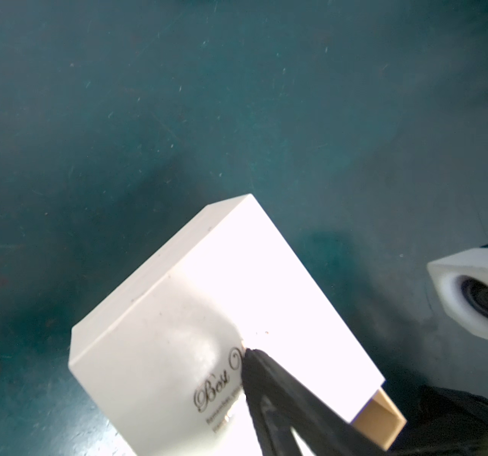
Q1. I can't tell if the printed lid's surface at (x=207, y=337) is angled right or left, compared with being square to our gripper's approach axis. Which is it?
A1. Right.

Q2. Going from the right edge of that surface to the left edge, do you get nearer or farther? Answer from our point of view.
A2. Nearer.

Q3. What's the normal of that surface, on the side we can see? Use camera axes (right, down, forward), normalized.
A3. (0.54, -0.03, -0.84)

